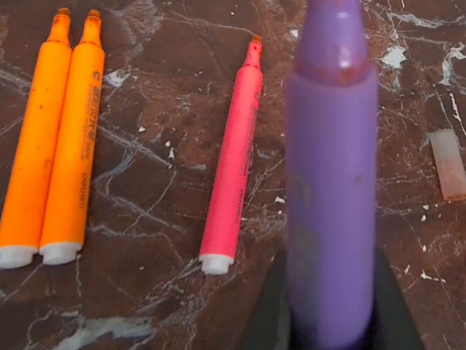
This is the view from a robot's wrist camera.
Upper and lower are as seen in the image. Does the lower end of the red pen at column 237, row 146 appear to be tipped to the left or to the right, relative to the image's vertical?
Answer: to the left
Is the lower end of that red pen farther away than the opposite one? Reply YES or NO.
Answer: NO
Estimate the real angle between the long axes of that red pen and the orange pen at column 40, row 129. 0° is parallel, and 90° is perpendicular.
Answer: 13 degrees
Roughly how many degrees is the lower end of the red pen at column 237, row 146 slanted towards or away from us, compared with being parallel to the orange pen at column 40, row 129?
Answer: 0 degrees
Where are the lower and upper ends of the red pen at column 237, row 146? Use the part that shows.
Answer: column 215, row 274 and column 256, row 35
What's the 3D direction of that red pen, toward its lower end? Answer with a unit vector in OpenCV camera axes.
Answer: (-0.14, 0.94, -0.30)
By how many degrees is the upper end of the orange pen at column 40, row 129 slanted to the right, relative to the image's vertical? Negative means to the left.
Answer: 11
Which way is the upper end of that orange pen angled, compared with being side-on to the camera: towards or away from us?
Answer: away from us
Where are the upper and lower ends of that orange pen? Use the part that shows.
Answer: column 63, row 7 and column 13, row 268
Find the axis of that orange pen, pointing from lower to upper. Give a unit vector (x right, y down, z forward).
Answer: (-0.09, -0.95, 0.30)
